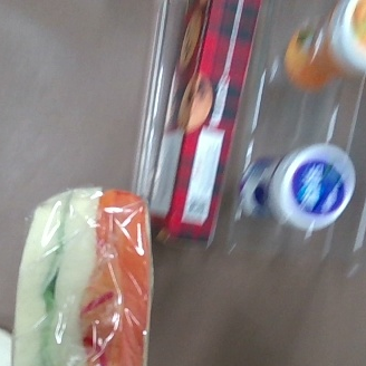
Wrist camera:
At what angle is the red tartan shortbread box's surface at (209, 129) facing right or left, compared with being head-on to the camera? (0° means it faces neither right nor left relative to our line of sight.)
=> right by 19 degrees
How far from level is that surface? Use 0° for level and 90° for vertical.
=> 2 degrees
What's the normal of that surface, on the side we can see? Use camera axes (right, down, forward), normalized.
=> [0.27, -0.01, -0.96]
